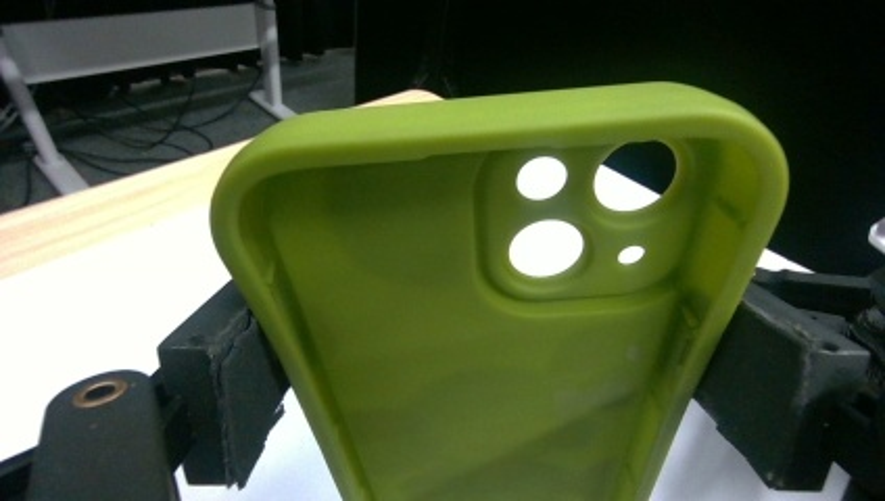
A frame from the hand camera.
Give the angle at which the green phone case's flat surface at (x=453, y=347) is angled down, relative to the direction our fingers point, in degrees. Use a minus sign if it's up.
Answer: 13
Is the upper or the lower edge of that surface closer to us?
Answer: Upper
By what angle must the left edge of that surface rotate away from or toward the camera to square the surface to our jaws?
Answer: Turn it away from the camera by 2°
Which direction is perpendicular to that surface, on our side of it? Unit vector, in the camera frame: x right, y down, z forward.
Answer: [0.03, 0.52, -0.86]
